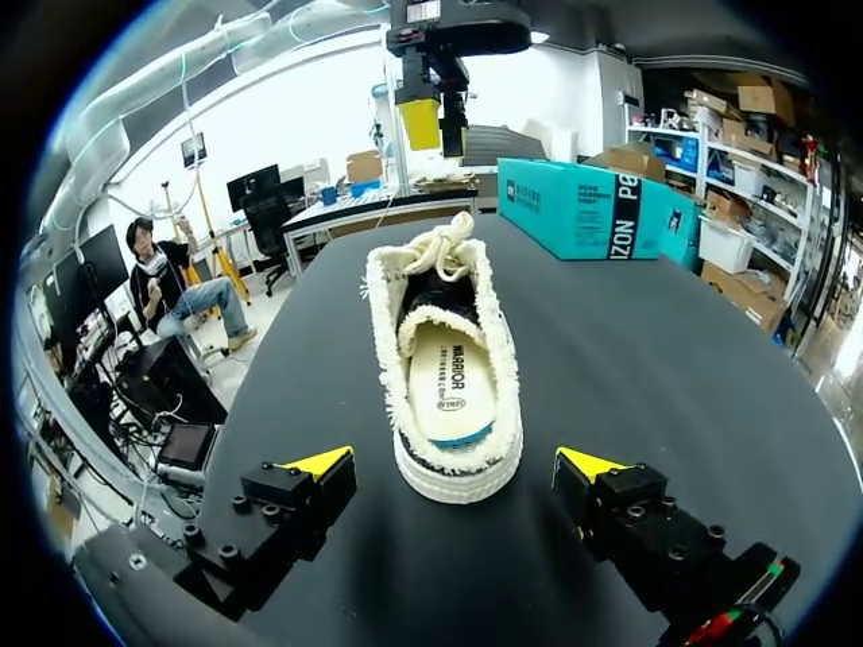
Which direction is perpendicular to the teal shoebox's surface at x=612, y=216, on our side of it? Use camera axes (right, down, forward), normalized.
x=0.07, y=0.55, z=-0.83
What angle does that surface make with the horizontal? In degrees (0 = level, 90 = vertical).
90°
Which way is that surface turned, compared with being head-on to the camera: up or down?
Down
